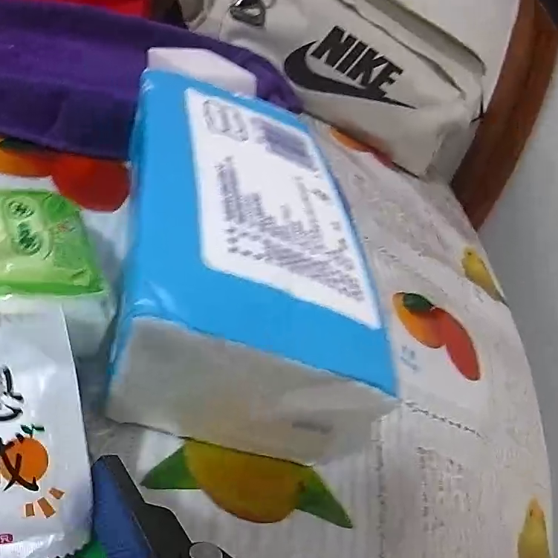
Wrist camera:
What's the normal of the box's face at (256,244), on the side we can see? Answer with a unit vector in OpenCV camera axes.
(0.48, -0.64, -0.61)

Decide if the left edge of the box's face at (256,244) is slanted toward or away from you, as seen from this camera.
toward

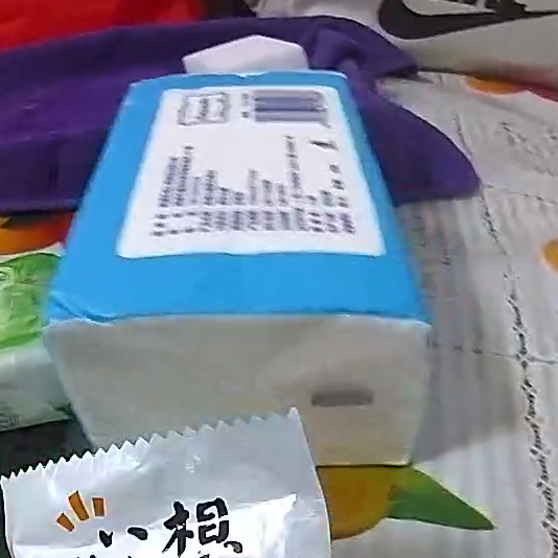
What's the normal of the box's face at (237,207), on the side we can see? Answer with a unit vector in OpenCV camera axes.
(-0.02, -0.78, -0.62)

